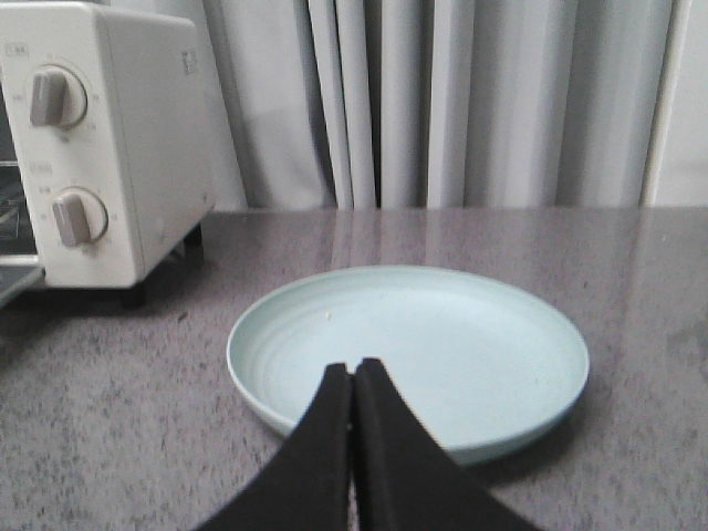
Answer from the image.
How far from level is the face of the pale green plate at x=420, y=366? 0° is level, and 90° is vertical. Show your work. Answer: Normal (right, down, forward): (-0.01, -0.92, -0.38)
Up: (-0.01, -0.93, -0.37)
Result: 1 deg
